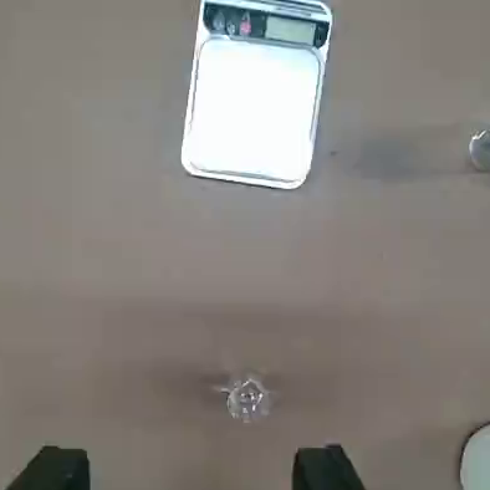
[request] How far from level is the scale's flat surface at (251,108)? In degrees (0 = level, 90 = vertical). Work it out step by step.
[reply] Normal (right, down, forward): (0.03, 0.08, -1.00)
Up: (0.05, 0.08, -1.00)
Result: 1 degree
